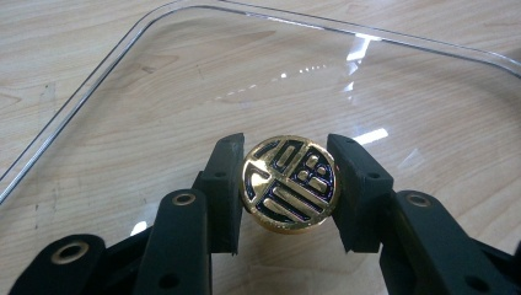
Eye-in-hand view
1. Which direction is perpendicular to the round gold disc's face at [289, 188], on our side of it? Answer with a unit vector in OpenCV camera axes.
[-0.01, -0.37, -0.93]
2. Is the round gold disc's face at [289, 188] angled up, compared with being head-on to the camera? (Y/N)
Y
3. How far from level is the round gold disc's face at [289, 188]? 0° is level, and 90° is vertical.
10°
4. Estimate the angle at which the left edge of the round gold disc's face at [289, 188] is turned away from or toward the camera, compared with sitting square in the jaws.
Away by 1°
